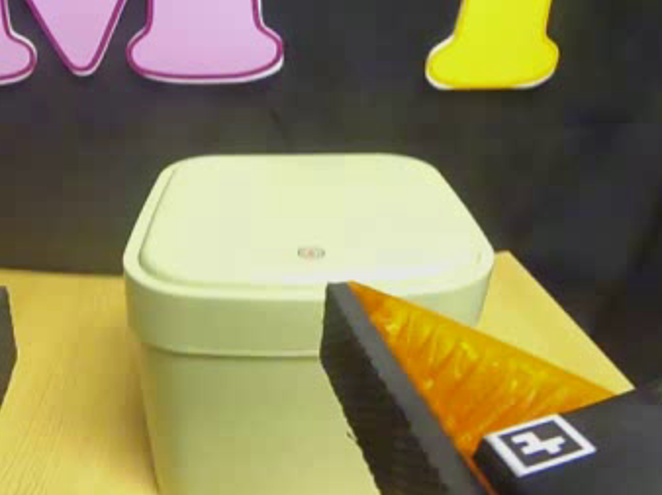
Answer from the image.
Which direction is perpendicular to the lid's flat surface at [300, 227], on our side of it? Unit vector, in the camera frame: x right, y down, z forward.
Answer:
x=0.05, y=-0.87, z=-0.49
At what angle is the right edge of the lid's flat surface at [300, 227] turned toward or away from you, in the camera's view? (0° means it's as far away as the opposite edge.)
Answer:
away by 4 degrees
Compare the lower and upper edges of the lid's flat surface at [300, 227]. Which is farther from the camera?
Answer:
upper
